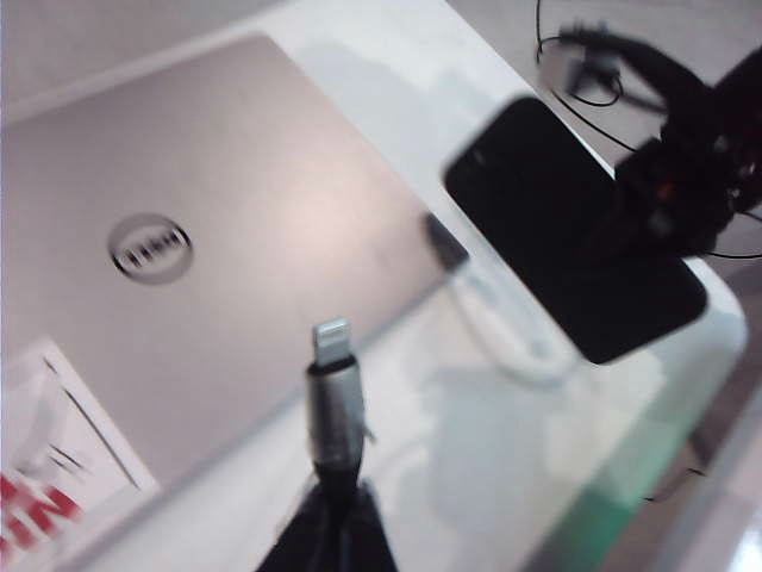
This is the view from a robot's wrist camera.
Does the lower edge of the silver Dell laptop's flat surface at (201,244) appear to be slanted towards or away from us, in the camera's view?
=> Towards
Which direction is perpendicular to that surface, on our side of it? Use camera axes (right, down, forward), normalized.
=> (0.30, -0.43, -0.85)
